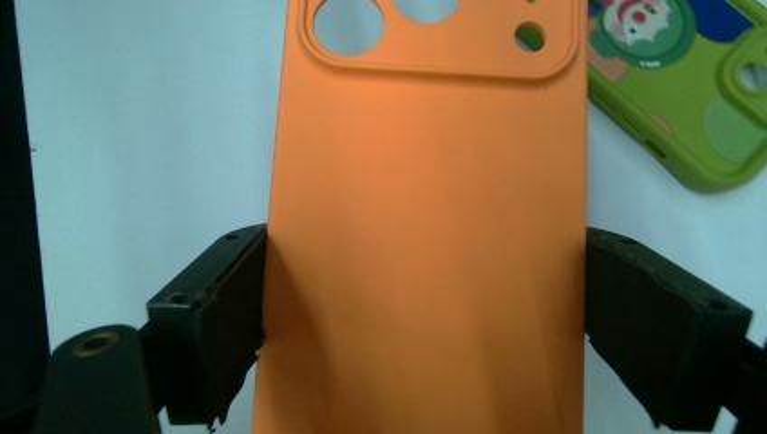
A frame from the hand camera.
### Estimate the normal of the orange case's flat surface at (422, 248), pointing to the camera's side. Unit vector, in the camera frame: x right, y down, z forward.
[0.01, -0.10, -0.99]

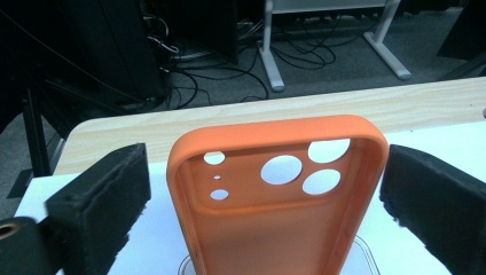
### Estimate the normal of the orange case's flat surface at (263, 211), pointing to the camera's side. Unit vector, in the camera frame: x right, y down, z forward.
[0.10, 0.53, -0.84]

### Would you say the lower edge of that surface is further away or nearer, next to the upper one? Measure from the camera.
Further away.

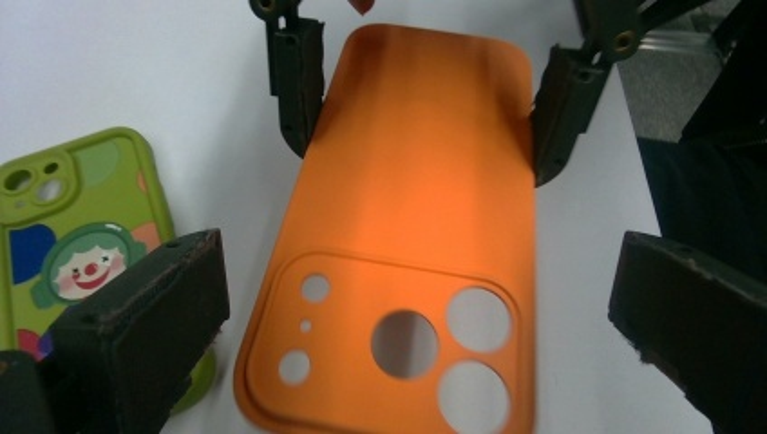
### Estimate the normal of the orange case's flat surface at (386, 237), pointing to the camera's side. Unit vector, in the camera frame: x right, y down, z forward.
[0.03, -0.49, -0.87]

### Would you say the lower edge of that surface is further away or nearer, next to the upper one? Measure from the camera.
Nearer.

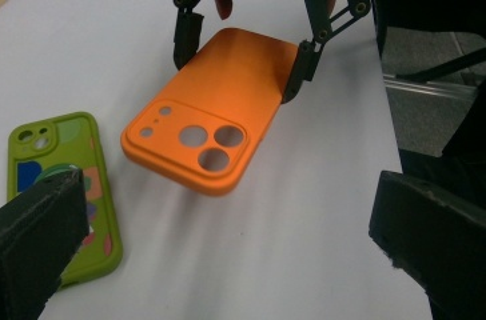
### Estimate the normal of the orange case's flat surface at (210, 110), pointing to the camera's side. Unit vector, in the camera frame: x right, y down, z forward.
[0.12, -0.60, -0.79]

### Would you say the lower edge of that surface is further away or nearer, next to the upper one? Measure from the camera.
Nearer.

